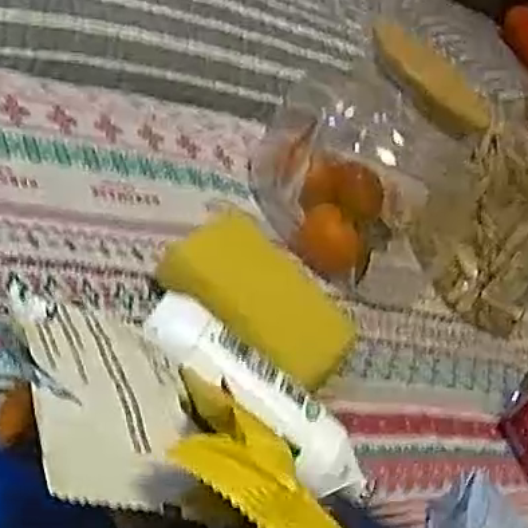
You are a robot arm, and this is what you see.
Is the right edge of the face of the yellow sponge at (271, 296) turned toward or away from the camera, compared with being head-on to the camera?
Away
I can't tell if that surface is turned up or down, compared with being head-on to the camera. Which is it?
Up
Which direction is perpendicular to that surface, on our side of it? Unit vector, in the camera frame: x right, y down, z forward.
(0.48, -0.66, -0.57)
